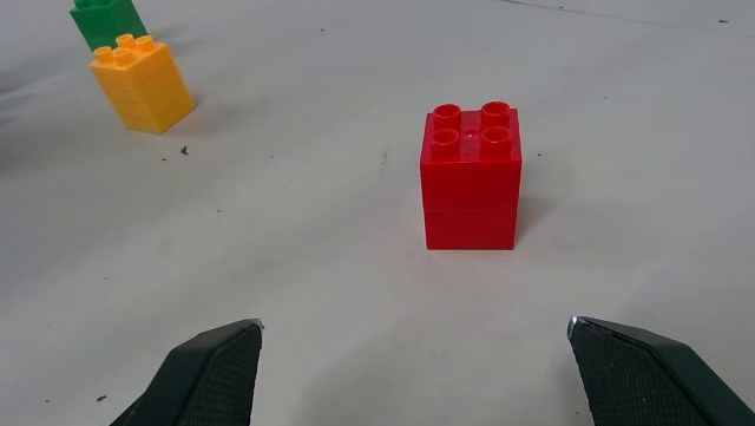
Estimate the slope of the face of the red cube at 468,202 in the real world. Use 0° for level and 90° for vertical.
86°
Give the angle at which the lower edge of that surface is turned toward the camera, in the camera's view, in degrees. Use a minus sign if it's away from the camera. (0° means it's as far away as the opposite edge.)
-35
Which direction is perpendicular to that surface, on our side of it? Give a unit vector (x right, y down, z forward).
x=-0.12, y=0.59, z=-0.80
